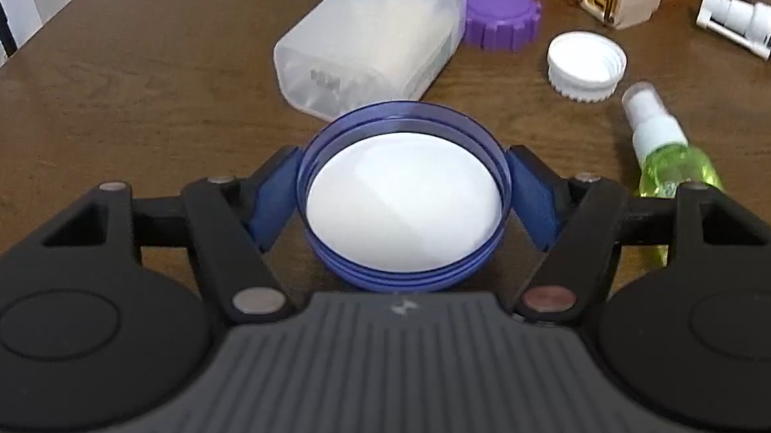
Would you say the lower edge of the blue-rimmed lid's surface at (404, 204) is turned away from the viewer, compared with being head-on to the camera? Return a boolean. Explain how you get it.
Normal (right, down, forward): (-0.02, -0.51, -0.86)
Result: false
